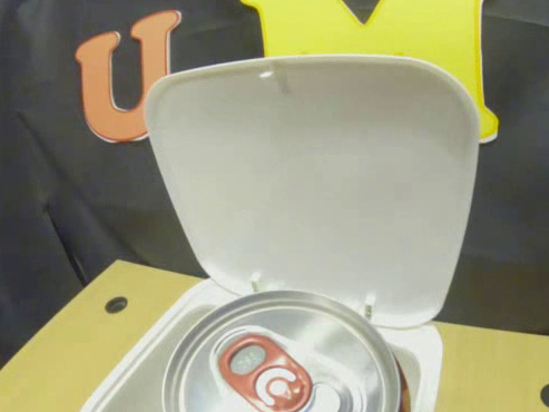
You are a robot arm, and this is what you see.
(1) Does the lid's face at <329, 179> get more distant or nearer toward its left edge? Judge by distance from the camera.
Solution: More distant
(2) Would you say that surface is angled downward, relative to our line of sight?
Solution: Yes
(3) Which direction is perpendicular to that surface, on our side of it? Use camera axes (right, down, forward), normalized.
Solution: x=-0.41, y=0.52, z=-0.75
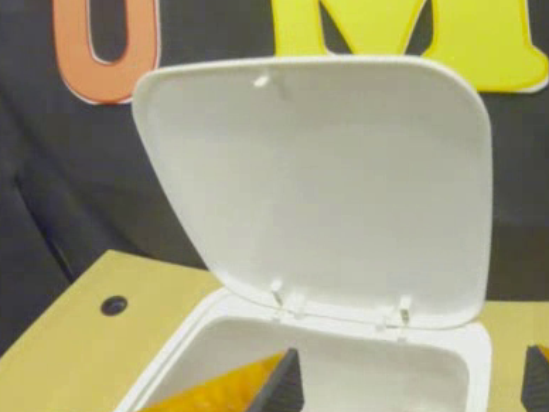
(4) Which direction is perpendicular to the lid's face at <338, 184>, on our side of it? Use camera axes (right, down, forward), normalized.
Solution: x=-0.40, y=0.63, z=-0.67
